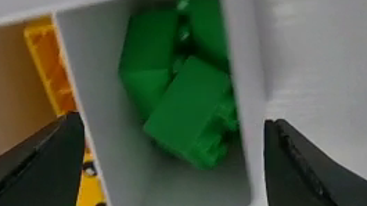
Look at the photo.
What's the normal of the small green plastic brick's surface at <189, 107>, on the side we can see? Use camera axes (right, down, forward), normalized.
[-0.20, -0.23, -0.95]
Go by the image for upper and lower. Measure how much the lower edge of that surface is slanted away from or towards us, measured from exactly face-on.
towards by 13 deg
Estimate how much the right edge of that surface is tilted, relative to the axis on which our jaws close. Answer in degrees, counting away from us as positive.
-10
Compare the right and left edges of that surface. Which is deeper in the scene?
left
